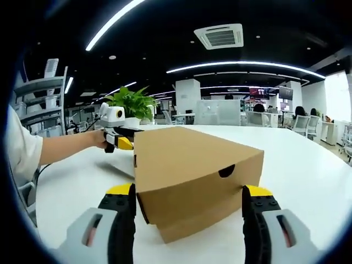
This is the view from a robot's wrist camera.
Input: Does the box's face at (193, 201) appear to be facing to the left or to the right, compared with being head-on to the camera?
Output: to the right
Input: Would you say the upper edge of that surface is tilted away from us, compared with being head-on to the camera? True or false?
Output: false
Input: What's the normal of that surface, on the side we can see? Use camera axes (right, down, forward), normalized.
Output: (0.32, 0.15, -0.94)
